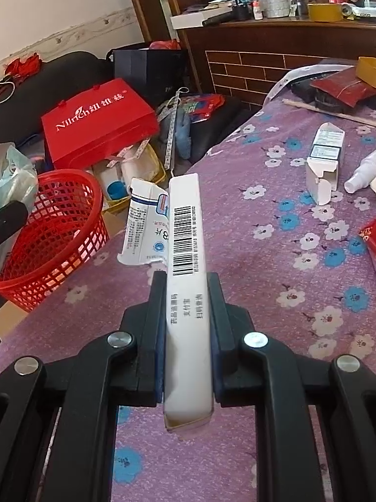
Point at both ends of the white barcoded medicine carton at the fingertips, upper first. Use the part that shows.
(183,174) and (190,430)

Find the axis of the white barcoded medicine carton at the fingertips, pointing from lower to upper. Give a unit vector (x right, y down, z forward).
x=-0.03, y=-0.80, z=0.60

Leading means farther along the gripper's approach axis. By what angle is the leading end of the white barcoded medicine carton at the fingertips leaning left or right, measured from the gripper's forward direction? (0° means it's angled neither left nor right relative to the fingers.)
left by 1 deg

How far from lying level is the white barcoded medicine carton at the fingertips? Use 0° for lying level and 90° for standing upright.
5 deg

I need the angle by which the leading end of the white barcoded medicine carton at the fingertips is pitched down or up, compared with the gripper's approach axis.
up by 29 deg

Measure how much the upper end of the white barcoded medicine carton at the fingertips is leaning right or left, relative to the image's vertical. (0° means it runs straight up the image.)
left by 2 deg

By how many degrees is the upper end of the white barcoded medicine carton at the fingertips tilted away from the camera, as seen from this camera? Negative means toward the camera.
33

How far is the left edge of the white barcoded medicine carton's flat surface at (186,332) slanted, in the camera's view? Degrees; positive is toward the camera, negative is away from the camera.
-1

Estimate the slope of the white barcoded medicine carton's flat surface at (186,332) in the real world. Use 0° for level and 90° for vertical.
13 deg

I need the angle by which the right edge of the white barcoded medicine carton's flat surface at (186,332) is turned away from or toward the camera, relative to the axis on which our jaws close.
toward by 1 deg

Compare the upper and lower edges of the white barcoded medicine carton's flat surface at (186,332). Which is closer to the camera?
lower

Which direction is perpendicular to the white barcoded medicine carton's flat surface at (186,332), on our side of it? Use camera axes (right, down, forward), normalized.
x=-0.01, y=-0.61, z=-0.79

